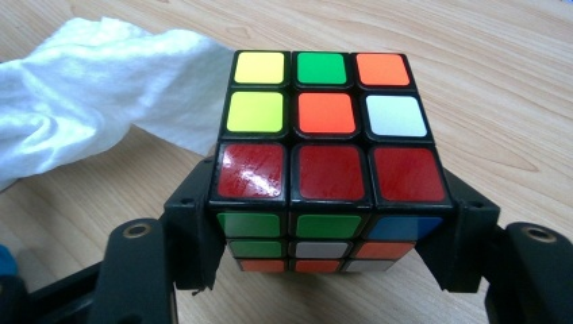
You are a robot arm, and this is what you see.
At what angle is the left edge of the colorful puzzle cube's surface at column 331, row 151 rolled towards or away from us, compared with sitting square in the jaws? 0°
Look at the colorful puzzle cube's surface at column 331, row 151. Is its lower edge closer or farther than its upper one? closer
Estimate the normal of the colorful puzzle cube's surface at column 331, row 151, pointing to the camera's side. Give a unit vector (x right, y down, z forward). x=0.01, y=-0.53, z=-0.85
